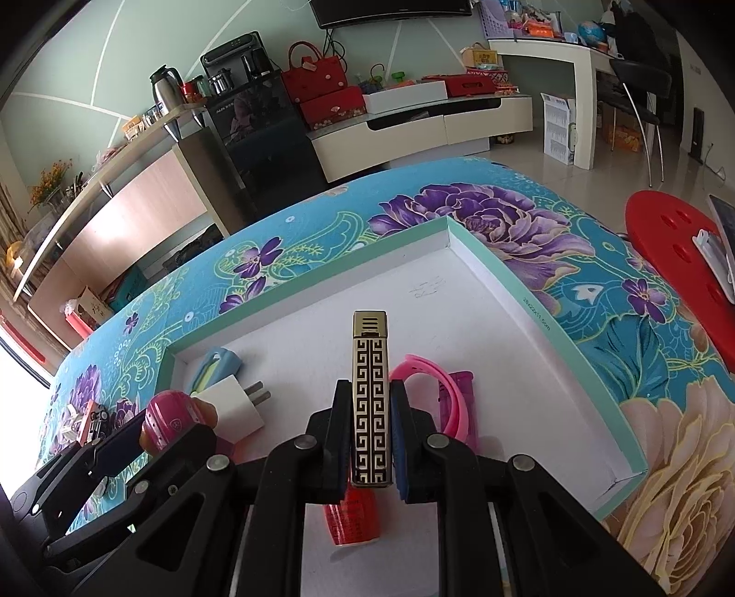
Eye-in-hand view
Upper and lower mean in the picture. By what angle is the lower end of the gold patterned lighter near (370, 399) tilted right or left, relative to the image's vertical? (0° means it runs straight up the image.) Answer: right by 2°
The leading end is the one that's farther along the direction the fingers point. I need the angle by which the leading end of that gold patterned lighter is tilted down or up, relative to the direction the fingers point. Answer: up by 42°
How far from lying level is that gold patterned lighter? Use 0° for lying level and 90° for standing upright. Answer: 6°
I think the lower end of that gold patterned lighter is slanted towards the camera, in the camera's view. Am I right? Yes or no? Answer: yes
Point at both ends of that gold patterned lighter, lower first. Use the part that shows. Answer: (373, 486) and (368, 310)
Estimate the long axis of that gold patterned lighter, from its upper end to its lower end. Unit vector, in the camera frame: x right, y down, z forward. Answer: [0.02, 0.80, -0.60]
